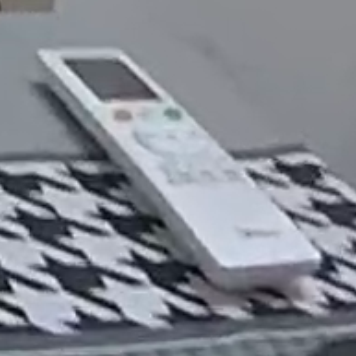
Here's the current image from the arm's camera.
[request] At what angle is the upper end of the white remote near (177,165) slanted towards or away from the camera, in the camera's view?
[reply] 50 degrees away
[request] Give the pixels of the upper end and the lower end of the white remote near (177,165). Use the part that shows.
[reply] (56,38) and (291,295)
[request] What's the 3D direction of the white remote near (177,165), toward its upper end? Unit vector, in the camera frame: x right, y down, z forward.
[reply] x=-0.47, y=-0.49, z=0.74
